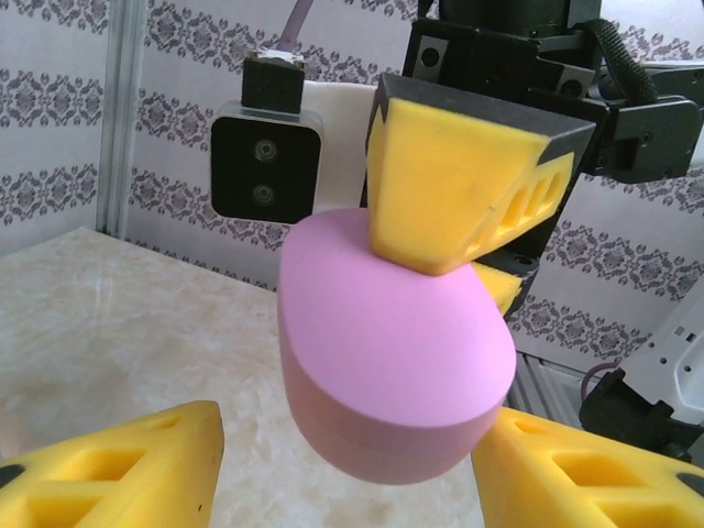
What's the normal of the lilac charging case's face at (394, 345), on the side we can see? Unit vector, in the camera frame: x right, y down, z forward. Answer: (0.15, -0.68, -0.72)
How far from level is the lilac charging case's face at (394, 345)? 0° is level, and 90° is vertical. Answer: 26°
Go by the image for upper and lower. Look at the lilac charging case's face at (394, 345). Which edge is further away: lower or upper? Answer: upper
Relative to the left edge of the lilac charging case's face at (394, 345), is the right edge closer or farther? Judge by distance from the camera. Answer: farther
